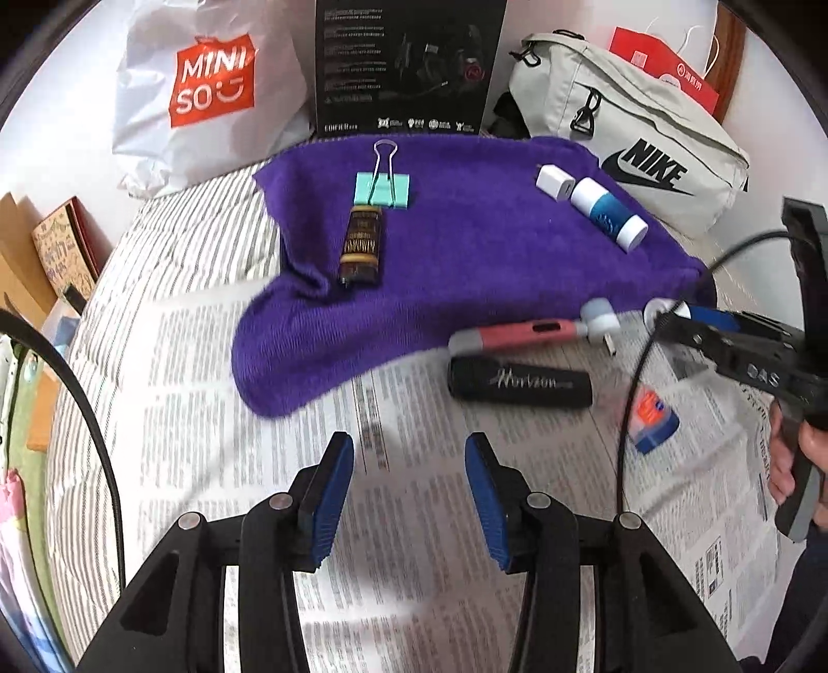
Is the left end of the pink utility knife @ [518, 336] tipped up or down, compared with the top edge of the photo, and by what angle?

Down by 7 degrees

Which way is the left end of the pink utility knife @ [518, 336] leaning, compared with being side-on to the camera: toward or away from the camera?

Toward the camera

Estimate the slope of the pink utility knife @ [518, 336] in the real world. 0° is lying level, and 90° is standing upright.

1 degree

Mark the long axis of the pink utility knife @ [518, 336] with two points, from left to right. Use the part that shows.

[448, 344] and [587, 328]

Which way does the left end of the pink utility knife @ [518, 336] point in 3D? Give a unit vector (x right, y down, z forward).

[-0.97, 0.12, -0.20]

